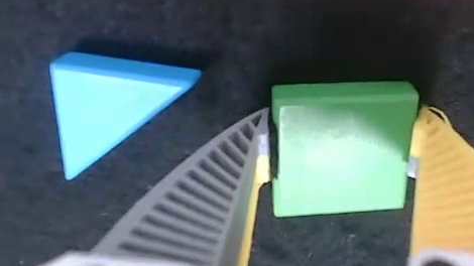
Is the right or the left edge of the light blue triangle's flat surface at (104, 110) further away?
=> left
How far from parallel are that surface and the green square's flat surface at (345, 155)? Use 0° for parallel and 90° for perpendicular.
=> 3°
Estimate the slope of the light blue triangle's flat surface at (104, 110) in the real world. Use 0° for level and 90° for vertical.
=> 2°
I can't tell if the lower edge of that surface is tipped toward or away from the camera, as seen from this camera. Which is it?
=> away
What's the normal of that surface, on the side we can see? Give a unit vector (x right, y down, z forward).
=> [-0.15, 0.56, -0.81]
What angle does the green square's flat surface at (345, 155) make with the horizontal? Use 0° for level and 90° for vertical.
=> 5°
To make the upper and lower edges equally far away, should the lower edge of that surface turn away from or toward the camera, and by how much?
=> turn it 38° toward the camera
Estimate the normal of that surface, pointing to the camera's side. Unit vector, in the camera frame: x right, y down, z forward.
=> [-0.11, 0.58, -0.81]
